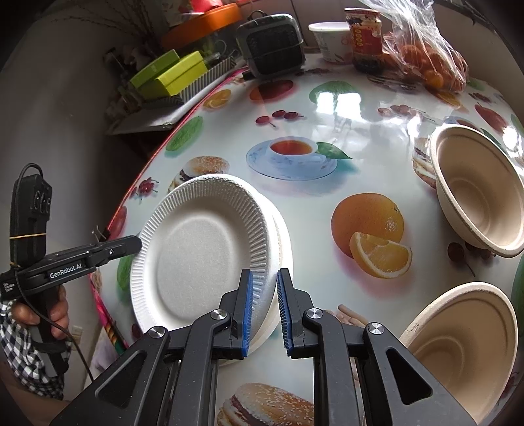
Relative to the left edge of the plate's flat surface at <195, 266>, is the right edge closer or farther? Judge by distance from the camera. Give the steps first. Normal (right, down, forward): [-0.37, -0.38, -0.85]
Result: closer
